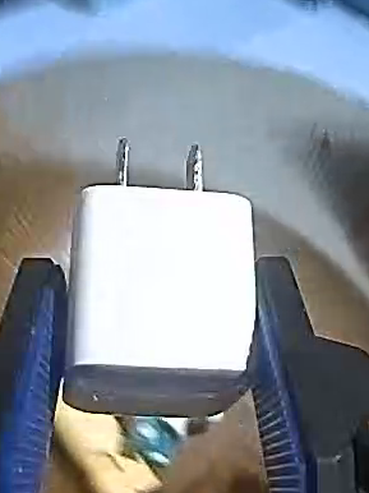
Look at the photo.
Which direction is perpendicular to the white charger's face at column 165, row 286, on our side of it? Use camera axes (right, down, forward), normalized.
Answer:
x=0.17, y=-0.33, z=-0.93
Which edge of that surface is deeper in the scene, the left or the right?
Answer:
right
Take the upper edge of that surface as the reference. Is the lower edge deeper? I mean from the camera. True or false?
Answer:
false
